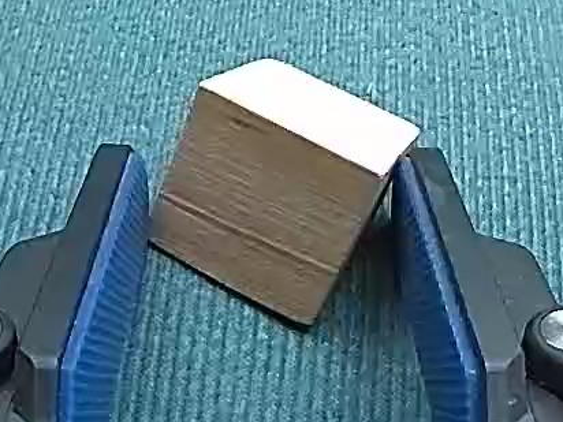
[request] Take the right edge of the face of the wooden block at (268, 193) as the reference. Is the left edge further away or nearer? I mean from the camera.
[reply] further away
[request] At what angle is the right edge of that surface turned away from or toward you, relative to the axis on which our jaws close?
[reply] 23 degrees toward
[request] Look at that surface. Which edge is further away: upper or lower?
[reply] lower
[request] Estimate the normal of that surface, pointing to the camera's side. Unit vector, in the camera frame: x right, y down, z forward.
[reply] x=-0.36, y=0.30, z=-0.88
